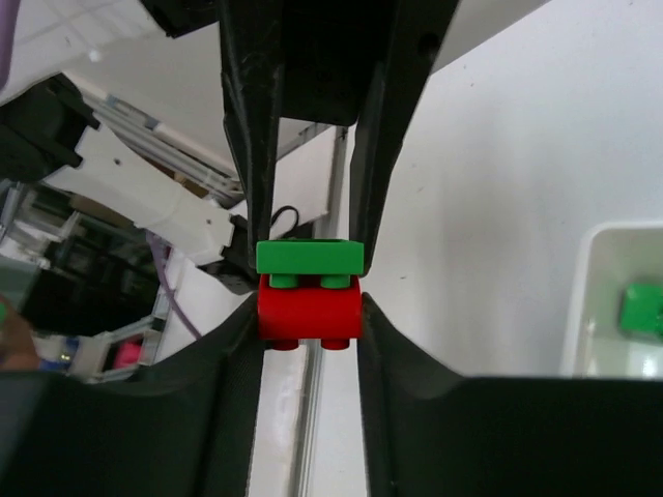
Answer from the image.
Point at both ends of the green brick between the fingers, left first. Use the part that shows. 257,257 and 363,258
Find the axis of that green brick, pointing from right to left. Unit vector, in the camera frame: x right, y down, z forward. (-1.00, -0.01, -0.02)
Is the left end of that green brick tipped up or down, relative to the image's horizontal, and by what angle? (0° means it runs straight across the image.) up by 1 degree
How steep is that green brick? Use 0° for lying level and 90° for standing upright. 45 degrees
